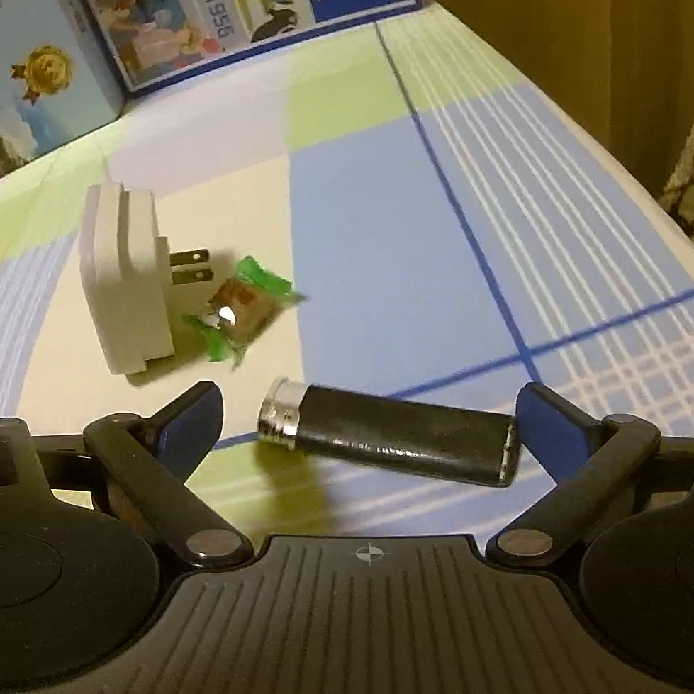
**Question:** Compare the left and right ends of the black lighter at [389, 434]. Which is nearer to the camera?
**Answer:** right

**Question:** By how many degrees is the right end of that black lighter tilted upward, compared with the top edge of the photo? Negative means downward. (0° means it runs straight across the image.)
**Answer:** -11

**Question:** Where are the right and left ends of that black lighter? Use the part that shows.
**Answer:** [518, 455] and [260, 405]

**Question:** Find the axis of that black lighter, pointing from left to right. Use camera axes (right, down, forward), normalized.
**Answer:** x=0.92, y=0.15, z=-0.36

